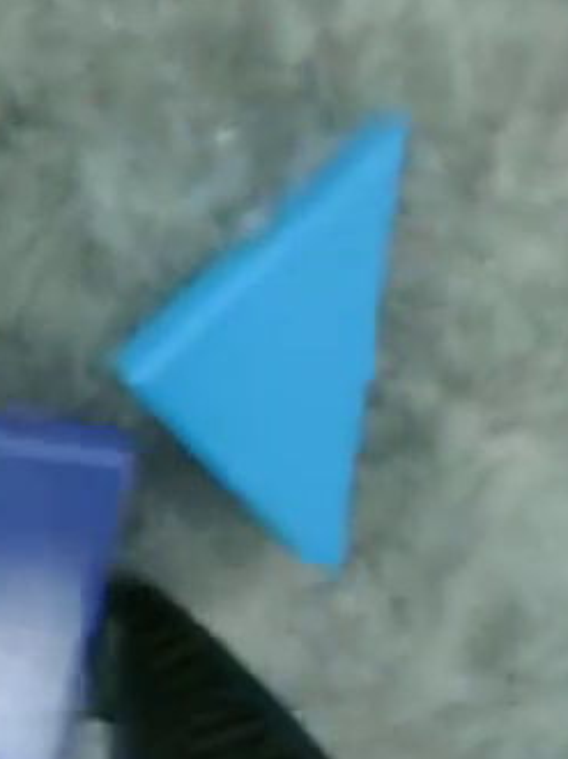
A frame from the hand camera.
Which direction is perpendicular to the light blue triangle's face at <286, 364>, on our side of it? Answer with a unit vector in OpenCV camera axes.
[0.33, 0.30, -0.90]
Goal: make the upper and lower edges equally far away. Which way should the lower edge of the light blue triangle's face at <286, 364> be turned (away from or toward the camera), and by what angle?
turn it toward the camera by 18 degrees
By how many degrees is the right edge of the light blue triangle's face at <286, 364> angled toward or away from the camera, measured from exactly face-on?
away from the camera by 20 degrees
